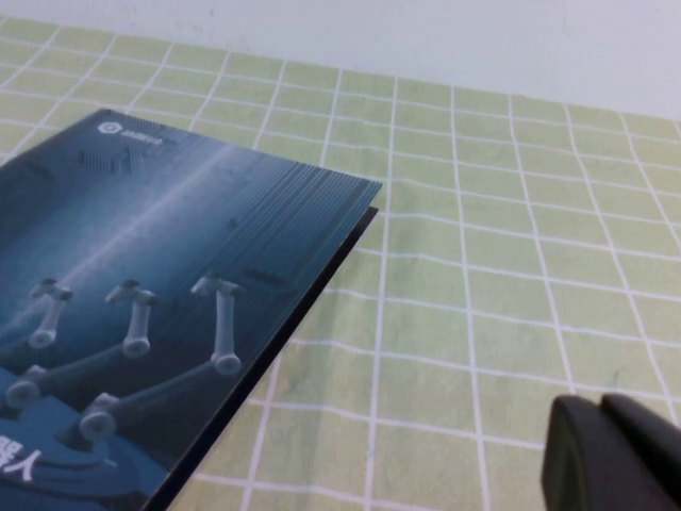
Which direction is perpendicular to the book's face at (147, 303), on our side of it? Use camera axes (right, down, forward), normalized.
(0.12, -0.77, -0.62)
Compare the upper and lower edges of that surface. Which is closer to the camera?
The lower edge
